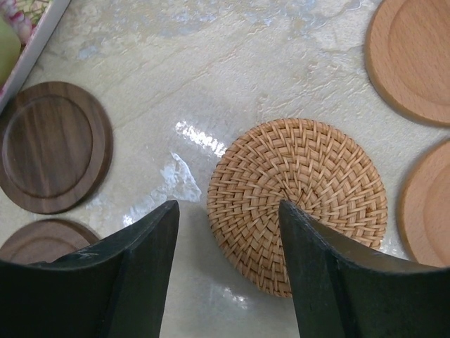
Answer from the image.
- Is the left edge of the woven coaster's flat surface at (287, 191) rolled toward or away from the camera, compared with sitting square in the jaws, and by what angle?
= away from the camera by 10 degrees
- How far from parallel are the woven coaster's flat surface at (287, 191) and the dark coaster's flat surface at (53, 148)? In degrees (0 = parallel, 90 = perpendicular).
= 1 degree
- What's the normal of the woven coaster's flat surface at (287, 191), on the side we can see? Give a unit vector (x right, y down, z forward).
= (-0.20, -0.06, -0.98)
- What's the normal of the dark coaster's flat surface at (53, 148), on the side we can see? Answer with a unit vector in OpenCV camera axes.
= (-0.20, -0.07, -0.98)
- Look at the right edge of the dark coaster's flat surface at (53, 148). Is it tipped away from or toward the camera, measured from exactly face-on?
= toward the camera
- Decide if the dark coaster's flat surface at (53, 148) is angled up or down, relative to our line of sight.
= up
